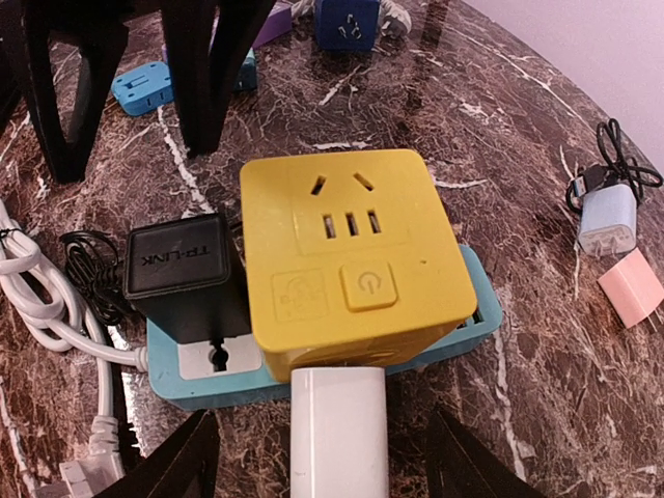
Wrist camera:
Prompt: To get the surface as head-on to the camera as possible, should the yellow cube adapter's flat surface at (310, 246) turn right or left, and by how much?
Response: Turn it 3 deg left.

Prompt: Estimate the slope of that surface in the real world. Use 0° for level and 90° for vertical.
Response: 5 deg.

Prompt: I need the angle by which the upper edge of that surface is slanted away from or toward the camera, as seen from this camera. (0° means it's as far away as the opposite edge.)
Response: 29 deg away.

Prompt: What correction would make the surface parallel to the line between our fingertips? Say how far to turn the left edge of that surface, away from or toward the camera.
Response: Turn it 5 deg away from the camera.

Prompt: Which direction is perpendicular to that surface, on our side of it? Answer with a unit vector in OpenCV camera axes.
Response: [0.10, -0.47, -0.88]

